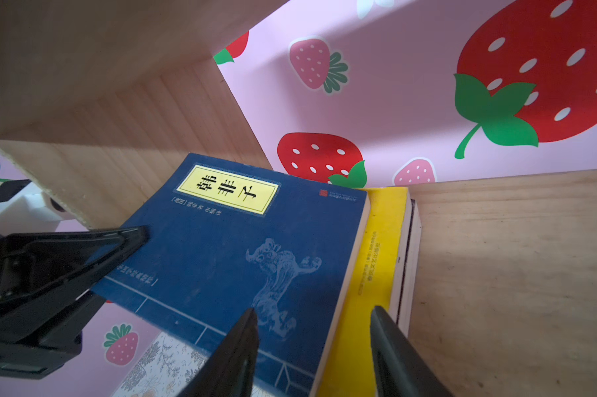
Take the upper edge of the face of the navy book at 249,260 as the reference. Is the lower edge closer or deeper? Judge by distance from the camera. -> closer
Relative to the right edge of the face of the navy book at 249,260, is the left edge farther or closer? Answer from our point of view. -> farther
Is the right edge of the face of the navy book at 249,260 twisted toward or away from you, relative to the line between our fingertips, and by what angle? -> toward me by 8°
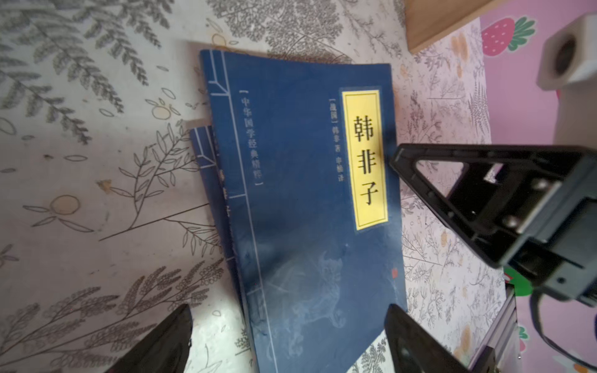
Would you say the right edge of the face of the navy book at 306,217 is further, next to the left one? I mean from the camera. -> yes
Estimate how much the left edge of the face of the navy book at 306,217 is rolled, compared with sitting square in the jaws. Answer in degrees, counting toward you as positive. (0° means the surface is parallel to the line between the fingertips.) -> 28
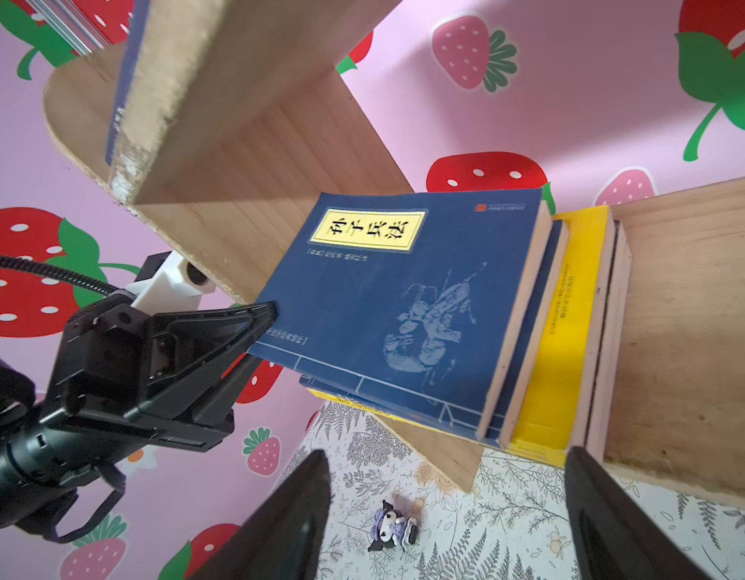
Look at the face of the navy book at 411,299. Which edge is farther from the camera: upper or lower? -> the upper edge
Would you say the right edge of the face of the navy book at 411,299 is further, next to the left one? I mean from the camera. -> no
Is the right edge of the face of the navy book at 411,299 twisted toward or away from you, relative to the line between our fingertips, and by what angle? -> toward me by 21°
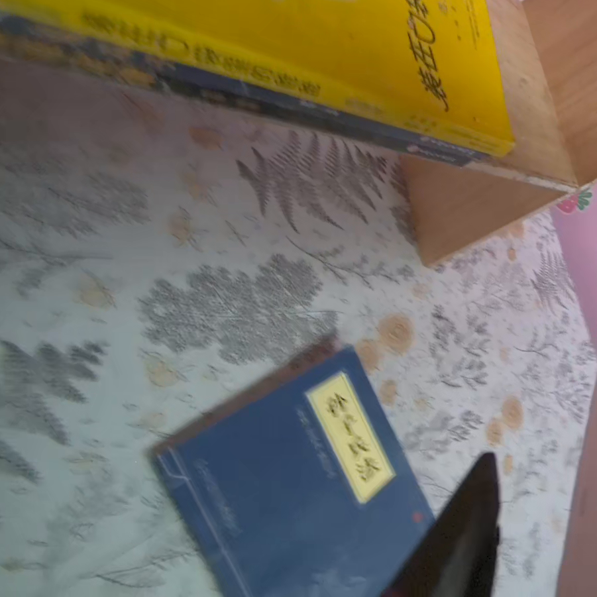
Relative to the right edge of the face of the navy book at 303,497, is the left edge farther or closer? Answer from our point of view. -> closer
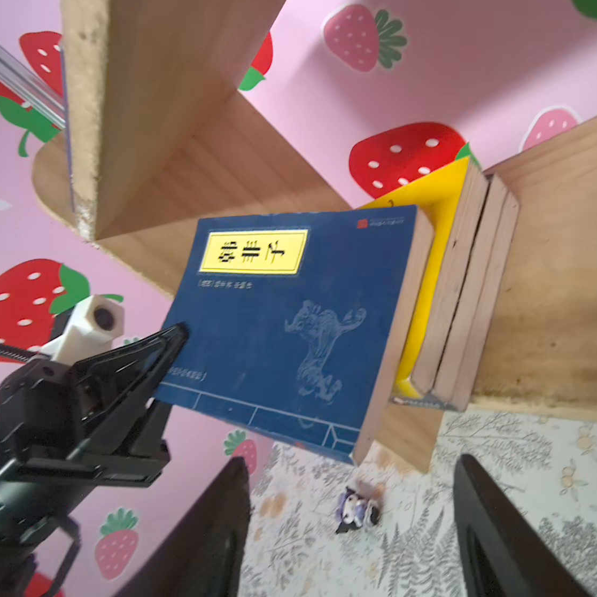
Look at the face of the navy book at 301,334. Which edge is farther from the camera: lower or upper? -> the upper edge
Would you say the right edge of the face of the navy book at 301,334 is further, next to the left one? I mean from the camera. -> no
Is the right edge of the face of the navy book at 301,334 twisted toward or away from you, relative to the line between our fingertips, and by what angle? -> toward me by 30°
